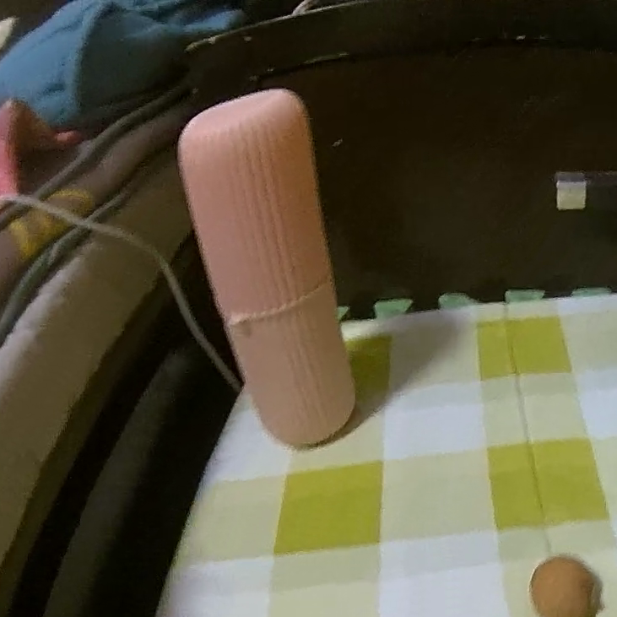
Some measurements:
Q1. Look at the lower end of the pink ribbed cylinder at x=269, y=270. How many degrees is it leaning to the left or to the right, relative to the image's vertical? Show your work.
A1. Ends: lower x=312, y=444; upper x=244, y=96
Result: to the right by 11°

